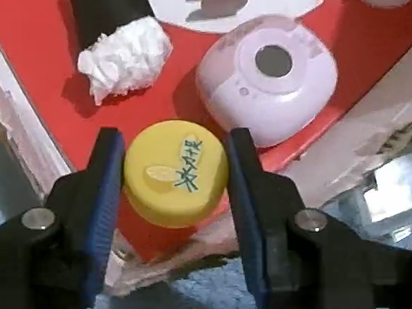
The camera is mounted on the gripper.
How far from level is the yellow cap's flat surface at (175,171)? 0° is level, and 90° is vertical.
11°.

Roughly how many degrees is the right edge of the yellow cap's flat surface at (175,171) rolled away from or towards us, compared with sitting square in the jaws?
Towards by 1°.

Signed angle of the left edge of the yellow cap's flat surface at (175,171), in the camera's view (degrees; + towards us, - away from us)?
0

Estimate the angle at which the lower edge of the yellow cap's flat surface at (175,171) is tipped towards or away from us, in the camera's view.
Towards by 20°.

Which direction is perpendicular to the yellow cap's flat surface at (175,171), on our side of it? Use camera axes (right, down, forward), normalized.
(0.06, -0.38, -0.92)

